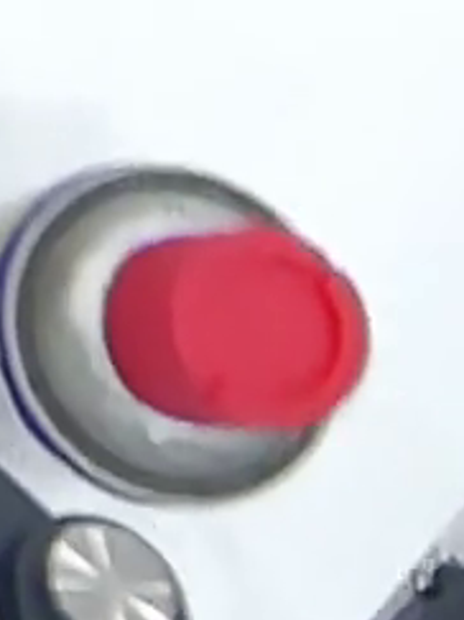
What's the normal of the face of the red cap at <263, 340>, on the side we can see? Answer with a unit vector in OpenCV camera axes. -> [0.30, -0.03, -0.95]
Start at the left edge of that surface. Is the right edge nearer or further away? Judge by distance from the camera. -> further away
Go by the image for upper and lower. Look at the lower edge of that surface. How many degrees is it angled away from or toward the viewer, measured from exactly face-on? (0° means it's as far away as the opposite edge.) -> 1° toward the viewer
